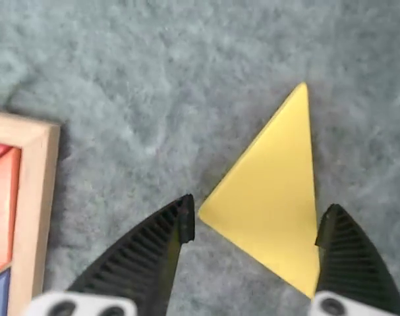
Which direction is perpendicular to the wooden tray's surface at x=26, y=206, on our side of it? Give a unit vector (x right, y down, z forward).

[-0.01, 0.19, -0.98]

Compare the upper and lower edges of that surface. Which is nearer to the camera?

the upper edge

